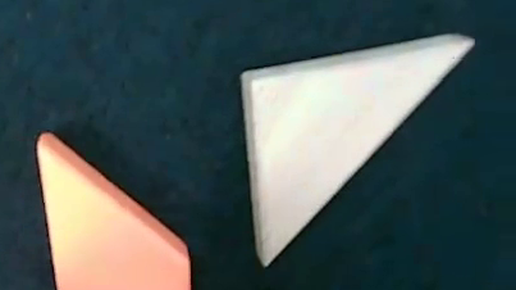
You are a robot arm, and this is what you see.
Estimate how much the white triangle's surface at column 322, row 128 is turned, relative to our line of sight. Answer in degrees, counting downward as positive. 14
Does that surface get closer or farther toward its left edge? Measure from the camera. closer
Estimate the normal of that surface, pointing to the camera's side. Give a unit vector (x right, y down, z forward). (0.22, 0.25, -0.94)
